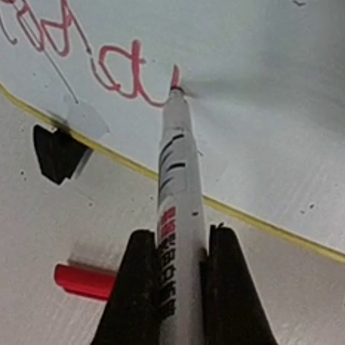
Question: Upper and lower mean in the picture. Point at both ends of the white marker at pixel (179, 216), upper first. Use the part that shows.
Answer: (178, 88) and (181, 344)

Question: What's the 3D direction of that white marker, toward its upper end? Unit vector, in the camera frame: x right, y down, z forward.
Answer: [0.01, -0.57, 0.82]

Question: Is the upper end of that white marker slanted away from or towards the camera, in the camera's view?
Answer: away

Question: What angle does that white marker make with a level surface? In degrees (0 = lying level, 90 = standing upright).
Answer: 45 degrees

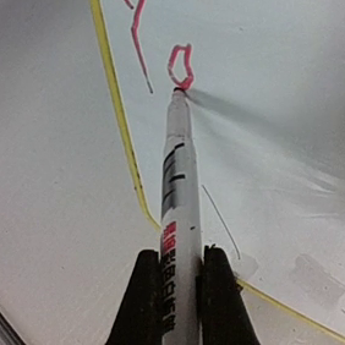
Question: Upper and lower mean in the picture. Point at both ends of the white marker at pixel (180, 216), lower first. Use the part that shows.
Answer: (181, 344) and (179, 88)

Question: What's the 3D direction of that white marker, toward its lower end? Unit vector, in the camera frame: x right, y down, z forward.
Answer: [-0.01, 0.67, -0.74]

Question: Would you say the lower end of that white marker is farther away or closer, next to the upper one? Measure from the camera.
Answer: closer

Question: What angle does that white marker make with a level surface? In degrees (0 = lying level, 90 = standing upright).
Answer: 29 degrees

